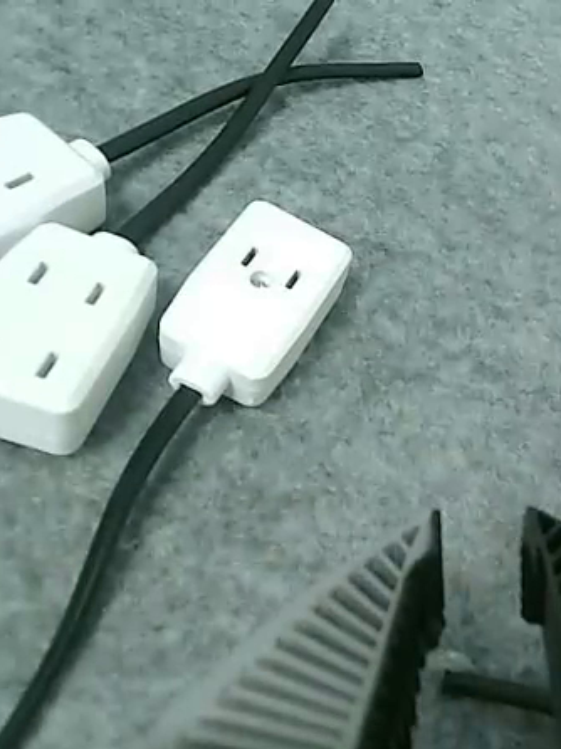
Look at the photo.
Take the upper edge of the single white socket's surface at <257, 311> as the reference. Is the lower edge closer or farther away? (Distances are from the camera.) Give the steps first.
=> Normal (right, down, forward): [0.11, -0.46, -0.88]
Result: closer
